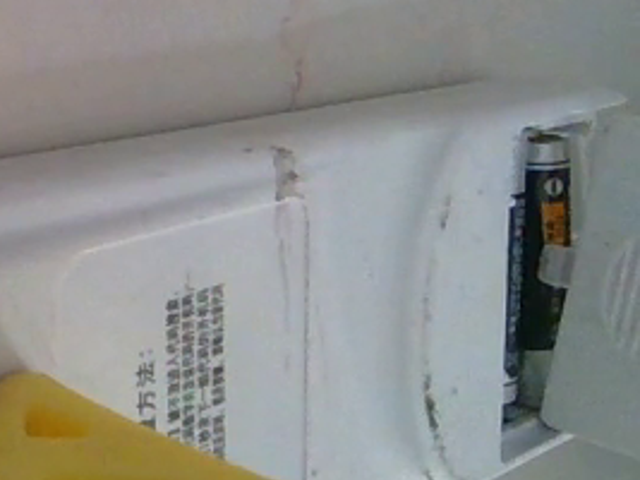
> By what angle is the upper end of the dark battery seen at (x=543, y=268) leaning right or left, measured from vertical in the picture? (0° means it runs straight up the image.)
4° right.
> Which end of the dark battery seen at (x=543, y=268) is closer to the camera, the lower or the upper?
Upper.
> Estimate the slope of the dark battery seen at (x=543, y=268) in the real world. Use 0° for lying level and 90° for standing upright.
0°.
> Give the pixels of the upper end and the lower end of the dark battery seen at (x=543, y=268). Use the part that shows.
(x=553, y=134) and (x=533, y=406)
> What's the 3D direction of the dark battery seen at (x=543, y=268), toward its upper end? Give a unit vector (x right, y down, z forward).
[0.08, -0.97, -0.23]
